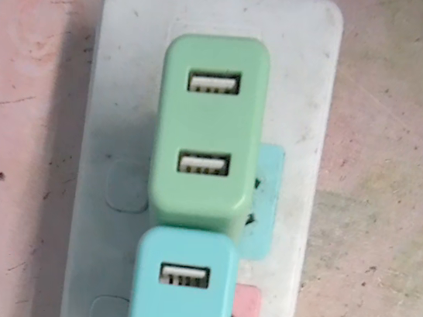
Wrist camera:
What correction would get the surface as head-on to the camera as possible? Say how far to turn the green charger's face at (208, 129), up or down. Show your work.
Normal (right, down, forward): (0.04, -0.35, -0.93)
Result: Turn it down by 23°
